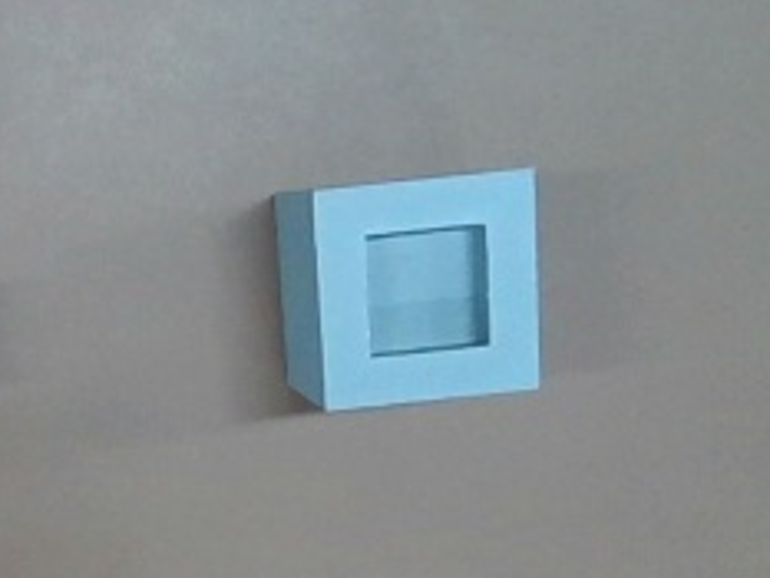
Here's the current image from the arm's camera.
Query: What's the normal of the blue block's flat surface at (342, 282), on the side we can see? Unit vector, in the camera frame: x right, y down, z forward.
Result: (0.28, 0.07, -0.96)
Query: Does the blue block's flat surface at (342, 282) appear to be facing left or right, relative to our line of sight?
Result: right
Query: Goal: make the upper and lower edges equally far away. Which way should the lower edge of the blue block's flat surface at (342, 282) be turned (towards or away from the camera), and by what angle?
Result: turn it 4° towards the camera
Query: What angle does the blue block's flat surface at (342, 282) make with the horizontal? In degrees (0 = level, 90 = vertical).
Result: 1°
